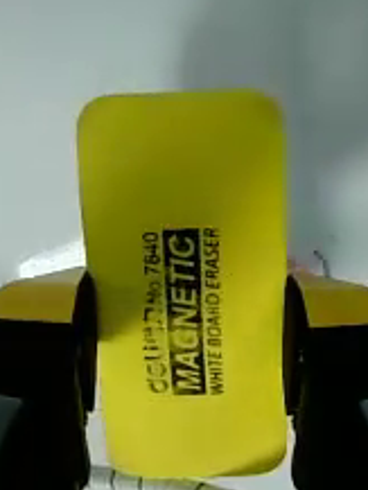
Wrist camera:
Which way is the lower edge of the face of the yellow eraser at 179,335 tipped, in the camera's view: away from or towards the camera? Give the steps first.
Normal (right, down, forward): x=-0.02, y=0.21, z=-0.98
Result: away
